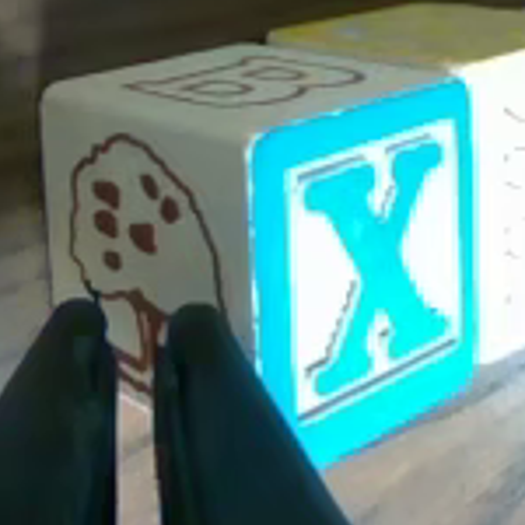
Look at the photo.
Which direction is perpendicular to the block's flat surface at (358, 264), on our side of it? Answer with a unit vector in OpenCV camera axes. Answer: (0.66, 0.26, -0.70)
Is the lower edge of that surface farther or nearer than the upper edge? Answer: farther
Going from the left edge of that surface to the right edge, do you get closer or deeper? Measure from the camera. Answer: deeper
